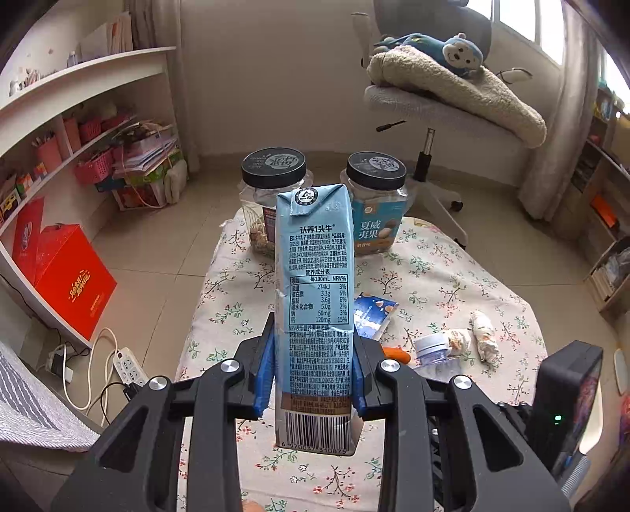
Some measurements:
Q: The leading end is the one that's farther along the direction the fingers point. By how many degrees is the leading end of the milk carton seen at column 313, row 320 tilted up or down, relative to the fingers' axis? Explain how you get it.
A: Ends: upper column 314, row 183; lower column 311, row 455
Axis, lower to upper (right, down, forward): [0.01, -0.97, 0.25]
Fingers: [-0.03, -0.25, 0.97]
Result: 61° up
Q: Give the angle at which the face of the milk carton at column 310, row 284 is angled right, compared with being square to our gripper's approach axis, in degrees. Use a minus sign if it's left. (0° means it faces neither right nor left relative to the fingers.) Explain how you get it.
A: Normal (right, down, forward): [-0.15, -0.24, -0.96]
Fingers: [-0.03, -0.25, 0.97]
Result: -12
